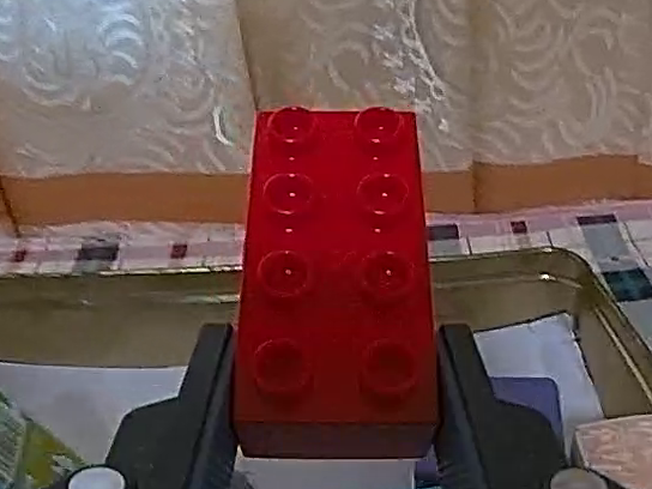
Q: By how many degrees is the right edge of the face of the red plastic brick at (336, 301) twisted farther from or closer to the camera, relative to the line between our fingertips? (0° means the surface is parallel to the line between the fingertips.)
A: farther by 1°
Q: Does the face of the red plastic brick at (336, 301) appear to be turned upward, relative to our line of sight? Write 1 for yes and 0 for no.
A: 1
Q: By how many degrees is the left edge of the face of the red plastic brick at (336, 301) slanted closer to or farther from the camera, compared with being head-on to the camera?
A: closer by 2°
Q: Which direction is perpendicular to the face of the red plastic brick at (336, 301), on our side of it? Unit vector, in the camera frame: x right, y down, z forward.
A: (0.02, -0.58, -0.81)
